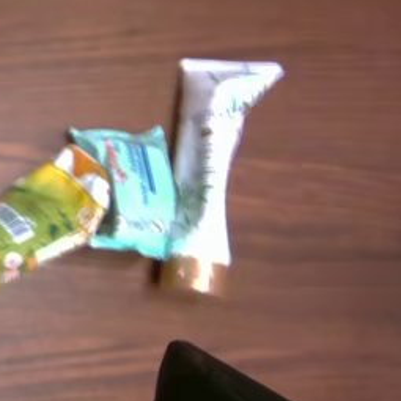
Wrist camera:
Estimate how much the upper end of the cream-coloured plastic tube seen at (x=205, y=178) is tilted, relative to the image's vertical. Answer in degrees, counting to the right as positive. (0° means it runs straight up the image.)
7
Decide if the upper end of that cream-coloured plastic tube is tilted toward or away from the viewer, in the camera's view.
away from the viewer
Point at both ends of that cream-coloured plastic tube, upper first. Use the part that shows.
(x=219, y=60) and (x=190, y=292)
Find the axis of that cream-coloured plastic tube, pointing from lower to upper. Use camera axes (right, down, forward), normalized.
[0.11, -0.95, 0.29]
